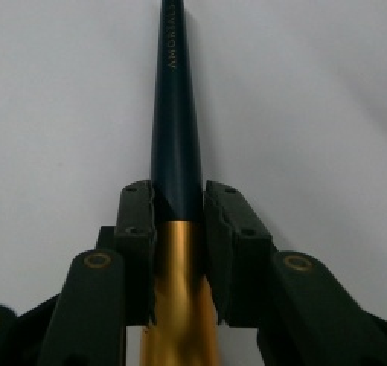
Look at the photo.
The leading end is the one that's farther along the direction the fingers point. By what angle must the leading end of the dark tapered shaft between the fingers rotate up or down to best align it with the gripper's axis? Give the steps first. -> Ends: upper (172, 0); lower (176, 221)
Axis, lower to upper (right, down, forward): (-0.03, -0.93, 0.38)
Fingers: (-0.14, -0.31, 0.94)
Result: Turn it 50° down
